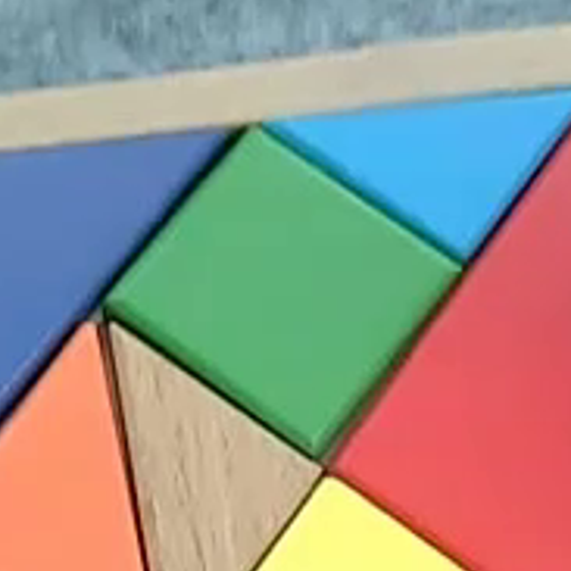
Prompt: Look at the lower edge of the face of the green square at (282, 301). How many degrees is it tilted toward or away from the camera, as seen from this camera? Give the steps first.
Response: Normal (right, down, forward): x=0.16, y=-0.38, z=-0.91
Result: toward by 22°

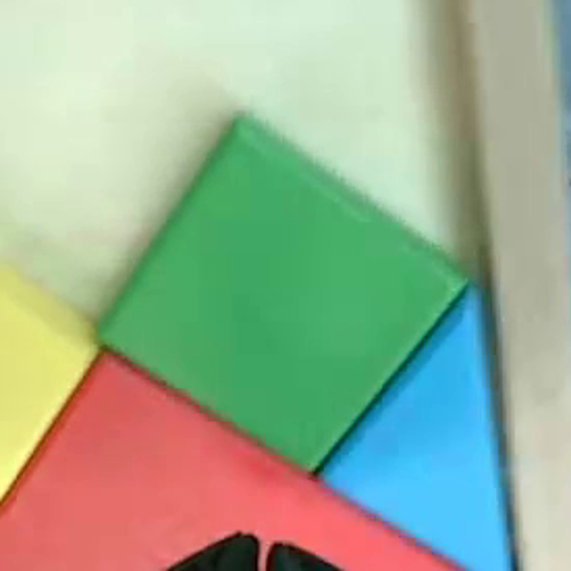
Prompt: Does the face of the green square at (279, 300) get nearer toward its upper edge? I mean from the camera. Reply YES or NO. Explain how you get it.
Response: Normal (right, down, forward): x=-0.04, y=0.29, z=-0.96
Result: YES

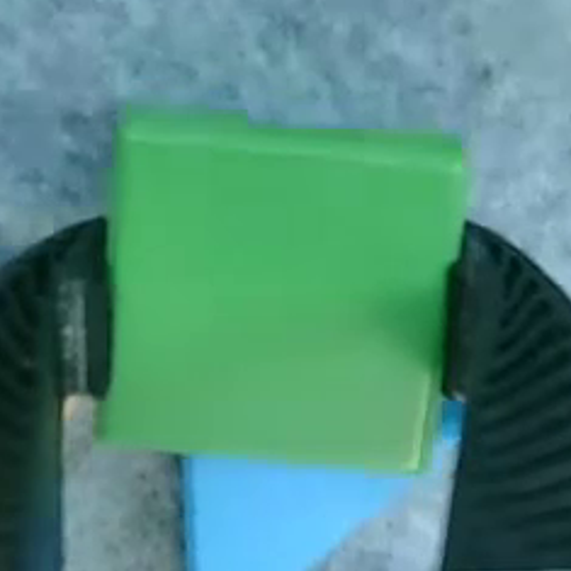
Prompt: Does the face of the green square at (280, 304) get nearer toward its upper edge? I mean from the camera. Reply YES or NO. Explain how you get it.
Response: Normal (right, down, forward): x=-0.03, y=0.38, z=-0.92
Result: YES

